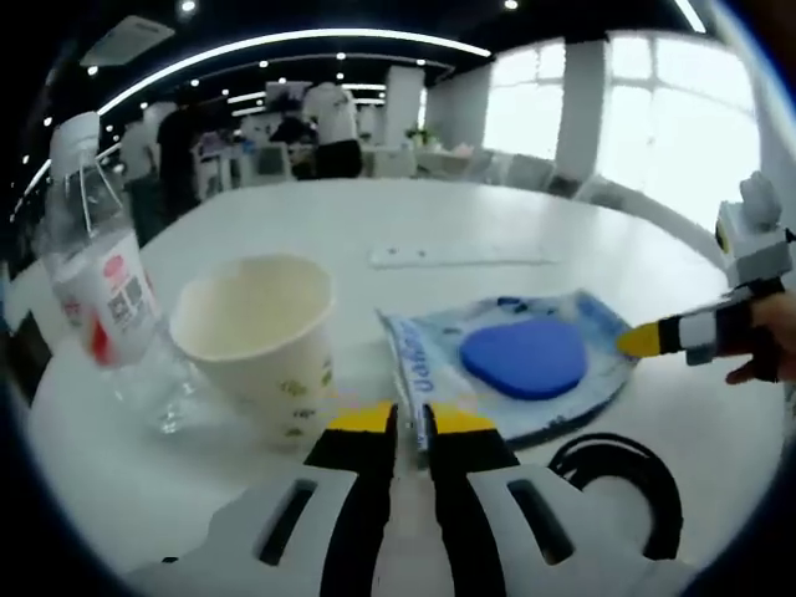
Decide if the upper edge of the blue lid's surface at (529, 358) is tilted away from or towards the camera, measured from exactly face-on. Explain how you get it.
Normal (right, down, forward): [0.05, -0.84, -0.54]
Result: Away.

